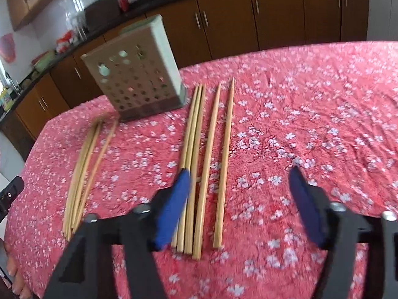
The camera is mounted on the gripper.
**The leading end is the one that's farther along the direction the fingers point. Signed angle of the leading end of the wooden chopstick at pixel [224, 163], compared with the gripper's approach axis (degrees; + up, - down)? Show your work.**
Ends: upper [233, 78]; lower [217, 248]
Axis, lower to upper (right, down, forward): x=0.17, y=-0.78, z=0.60
Fingers: x=0.20, y=-0.39, z=0.90
Result: 29

